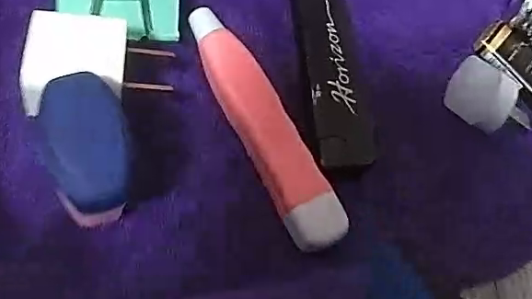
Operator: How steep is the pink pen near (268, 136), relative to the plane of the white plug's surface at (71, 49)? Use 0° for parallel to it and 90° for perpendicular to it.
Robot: 1 deg
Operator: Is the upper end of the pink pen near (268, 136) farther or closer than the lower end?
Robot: farther
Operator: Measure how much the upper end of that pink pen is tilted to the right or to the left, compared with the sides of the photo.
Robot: 29 deg to the left
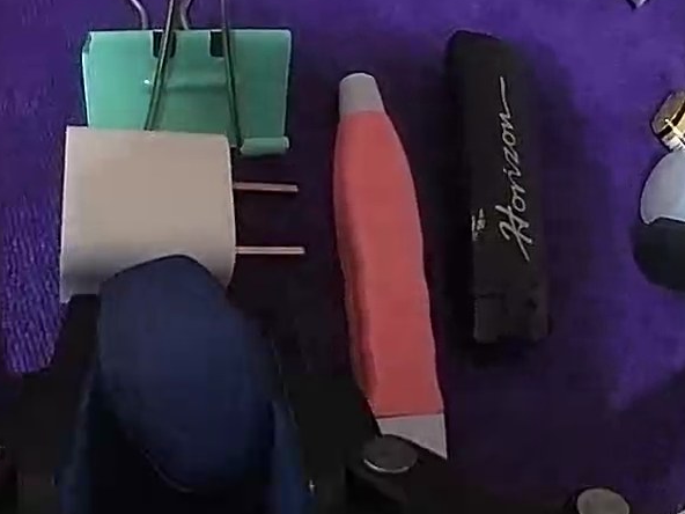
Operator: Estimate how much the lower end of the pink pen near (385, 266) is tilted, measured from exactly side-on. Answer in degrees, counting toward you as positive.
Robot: 21
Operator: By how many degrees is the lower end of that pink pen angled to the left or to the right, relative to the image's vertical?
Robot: 7 deg to the right
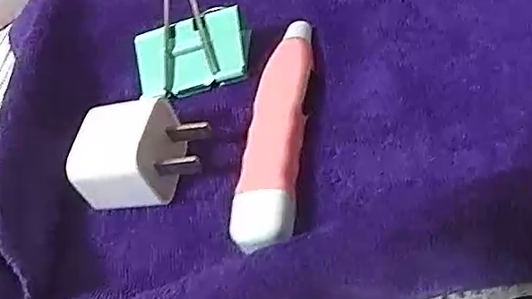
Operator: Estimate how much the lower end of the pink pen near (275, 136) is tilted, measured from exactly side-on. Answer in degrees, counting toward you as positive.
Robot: 42
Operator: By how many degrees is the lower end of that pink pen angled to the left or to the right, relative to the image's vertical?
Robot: 9 deg to the left
